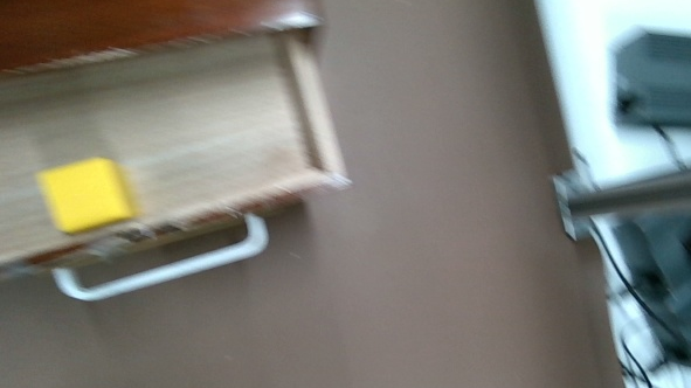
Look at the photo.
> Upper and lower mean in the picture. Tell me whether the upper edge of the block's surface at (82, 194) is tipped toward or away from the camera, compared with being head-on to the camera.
away from the camera
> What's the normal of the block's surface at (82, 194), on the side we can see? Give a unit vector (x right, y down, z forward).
[0.14, -0.20, -0.97]
